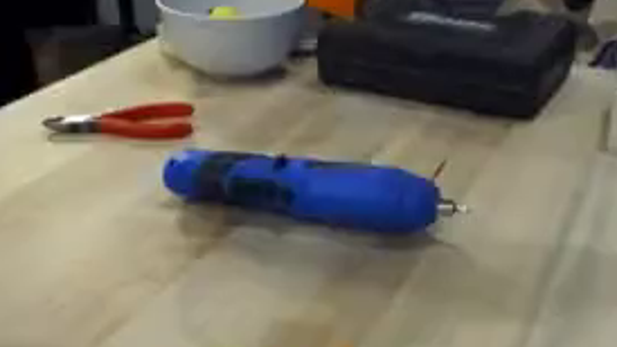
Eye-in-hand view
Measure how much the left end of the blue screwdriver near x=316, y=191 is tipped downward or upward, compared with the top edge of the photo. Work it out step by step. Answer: Ends: left x=165, y=170; right x=464, y=211
Result: Up by 8 deg
